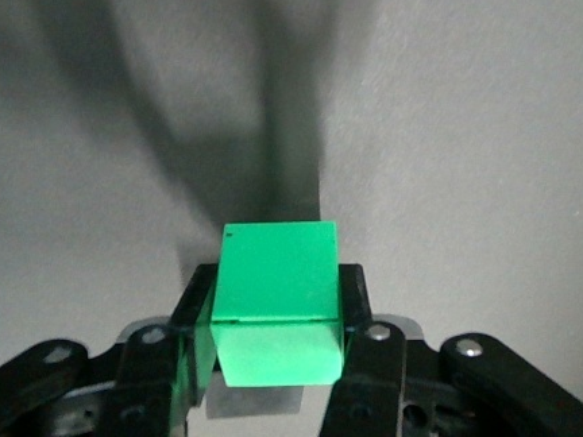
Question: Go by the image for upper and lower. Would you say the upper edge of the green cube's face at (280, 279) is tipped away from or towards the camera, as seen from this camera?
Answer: Away from the camera.

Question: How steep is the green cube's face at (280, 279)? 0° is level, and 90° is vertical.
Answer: 89°.

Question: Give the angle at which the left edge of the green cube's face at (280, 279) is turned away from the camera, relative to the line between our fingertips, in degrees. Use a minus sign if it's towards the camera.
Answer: -1

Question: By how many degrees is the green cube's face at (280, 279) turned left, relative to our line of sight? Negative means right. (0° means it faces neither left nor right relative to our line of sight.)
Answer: 4

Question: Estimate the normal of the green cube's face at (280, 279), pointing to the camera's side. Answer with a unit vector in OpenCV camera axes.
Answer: [-0.03, -0.66, -0.75]

